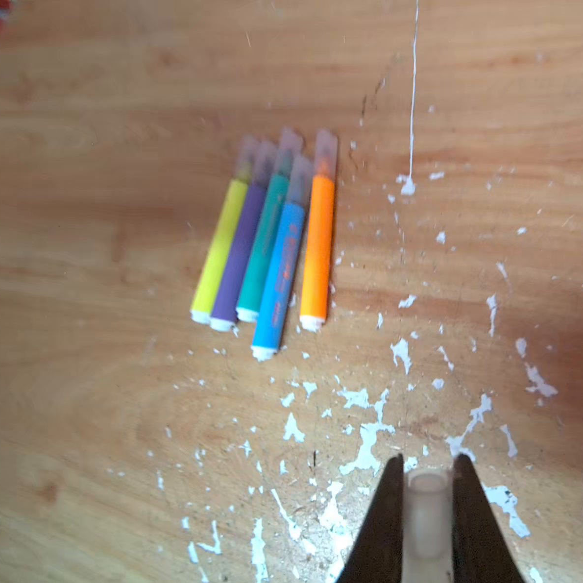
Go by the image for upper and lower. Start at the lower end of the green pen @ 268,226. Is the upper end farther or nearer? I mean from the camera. farther
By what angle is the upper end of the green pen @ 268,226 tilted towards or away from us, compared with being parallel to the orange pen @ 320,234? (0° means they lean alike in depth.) towards us by 4 degrees
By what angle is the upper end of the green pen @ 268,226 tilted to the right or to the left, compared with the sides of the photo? to the right by 14 degrees
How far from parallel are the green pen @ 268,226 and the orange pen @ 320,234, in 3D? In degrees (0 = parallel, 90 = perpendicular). 7 degrees
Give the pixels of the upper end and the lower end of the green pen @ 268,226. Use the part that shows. 291,129 and 244,322
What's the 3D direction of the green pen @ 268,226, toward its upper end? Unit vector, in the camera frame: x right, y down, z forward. [0.20, -0.96, 0.20]
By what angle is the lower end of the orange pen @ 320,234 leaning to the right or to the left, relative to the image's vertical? to the left by 5 degrees
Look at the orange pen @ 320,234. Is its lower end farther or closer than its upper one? closer
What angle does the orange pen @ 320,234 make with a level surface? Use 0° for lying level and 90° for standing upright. 1 degree
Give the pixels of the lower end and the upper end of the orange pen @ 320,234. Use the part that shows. 311,331 and 329,130
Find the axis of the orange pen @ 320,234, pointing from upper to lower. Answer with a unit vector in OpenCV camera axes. [-0.10, 0.96, -0.26]
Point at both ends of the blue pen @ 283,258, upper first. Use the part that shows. 306,157 and 261,361
